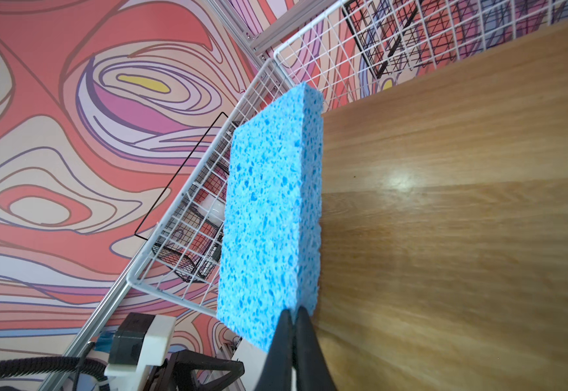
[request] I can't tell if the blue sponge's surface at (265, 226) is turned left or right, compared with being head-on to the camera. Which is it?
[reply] Left
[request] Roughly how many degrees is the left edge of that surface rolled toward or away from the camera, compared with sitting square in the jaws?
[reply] Away from the camera by 44°
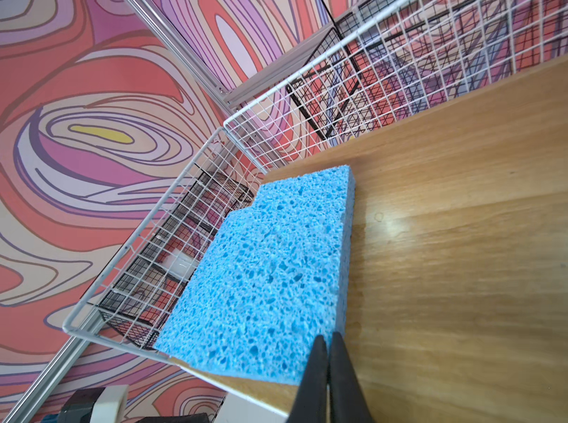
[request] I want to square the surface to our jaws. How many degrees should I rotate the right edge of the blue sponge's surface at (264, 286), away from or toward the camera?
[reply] Turn it away from the camera by 31°
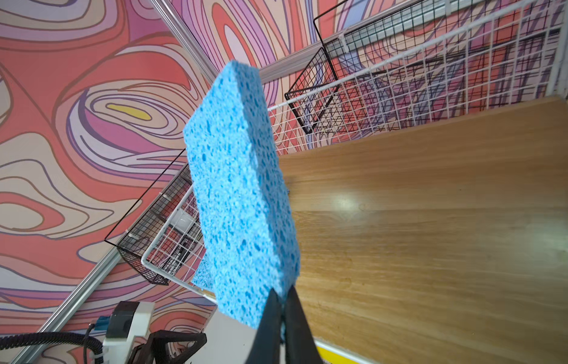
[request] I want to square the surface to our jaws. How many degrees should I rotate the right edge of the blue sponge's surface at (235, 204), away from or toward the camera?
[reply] Turn it away from the camera by 44°
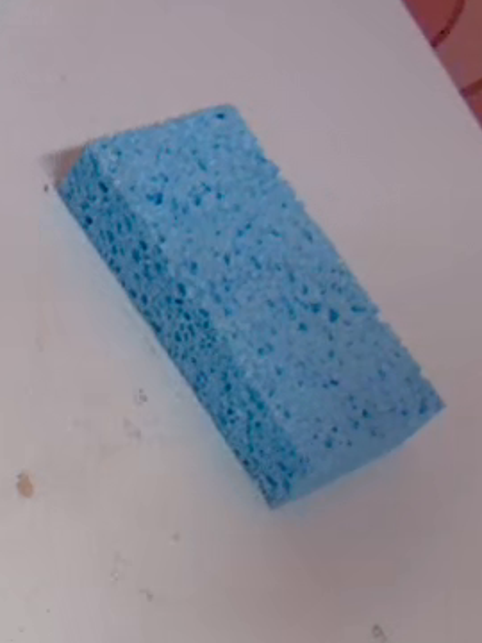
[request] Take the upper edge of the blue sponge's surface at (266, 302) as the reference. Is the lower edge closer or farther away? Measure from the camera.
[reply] Closer
